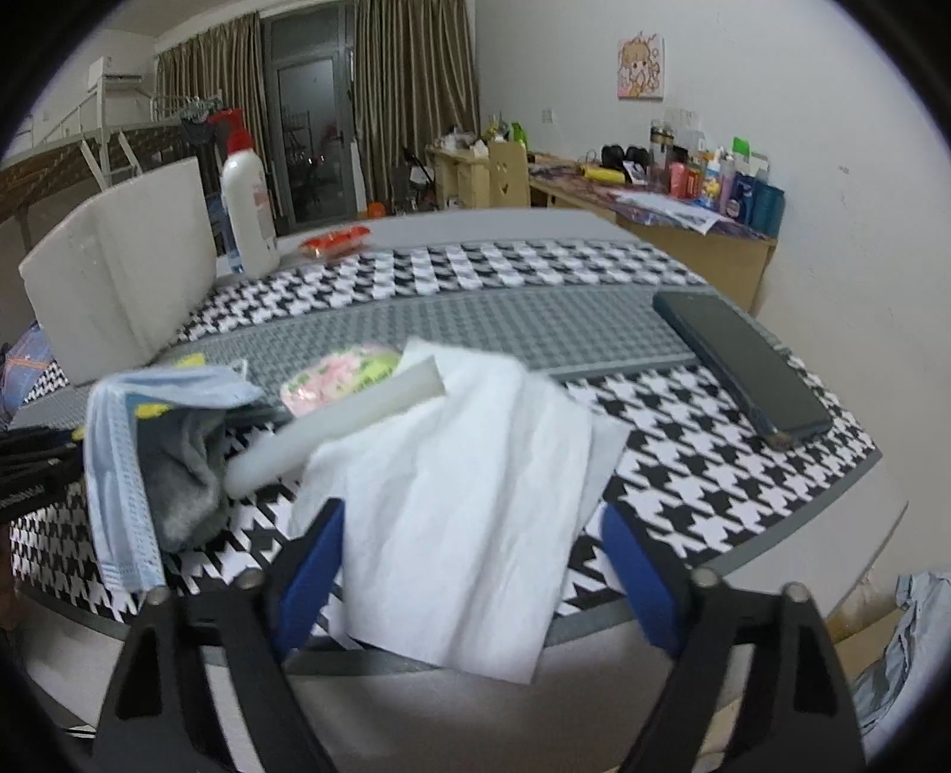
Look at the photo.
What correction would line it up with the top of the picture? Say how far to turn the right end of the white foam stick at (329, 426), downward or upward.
turn it downward by 28 degrees
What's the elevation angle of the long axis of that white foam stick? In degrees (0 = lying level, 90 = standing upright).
15 degrees
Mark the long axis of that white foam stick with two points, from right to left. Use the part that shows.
(440, 371) and (222, 484)
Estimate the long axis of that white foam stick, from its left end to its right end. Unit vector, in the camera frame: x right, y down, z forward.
(0.90, -0.43, 0.10)
